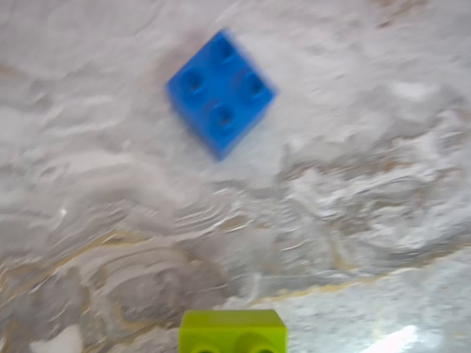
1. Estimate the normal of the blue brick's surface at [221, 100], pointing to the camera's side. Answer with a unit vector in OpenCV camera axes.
x=-0.05, y=-0.21, z=-0.98
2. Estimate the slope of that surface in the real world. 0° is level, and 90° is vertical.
10 degrees
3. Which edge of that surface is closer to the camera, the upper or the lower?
Lower
